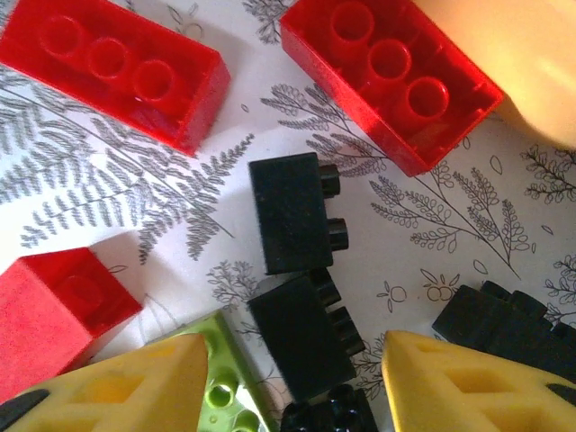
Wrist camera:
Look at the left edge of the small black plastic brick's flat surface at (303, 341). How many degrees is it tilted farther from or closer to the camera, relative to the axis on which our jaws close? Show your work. Normal (right, down, forward): x=-0.01, y=-0.01, z=-1.00
Line between the fingertips: x=1.00, y=-0.02, z=-0.01
Result: 0 deg.
